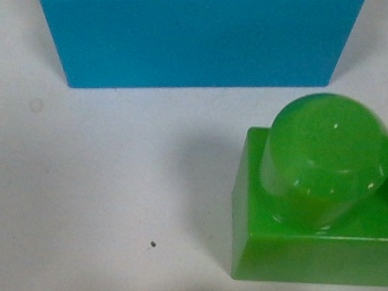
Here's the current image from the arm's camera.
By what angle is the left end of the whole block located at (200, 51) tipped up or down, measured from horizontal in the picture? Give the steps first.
Ends: left (48, 54); right (356, 50)
Result: down by 1°
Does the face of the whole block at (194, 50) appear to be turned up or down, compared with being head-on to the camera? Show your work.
Normal (right, down, forward): [0.01, 0.85, -0.53]
Result: down
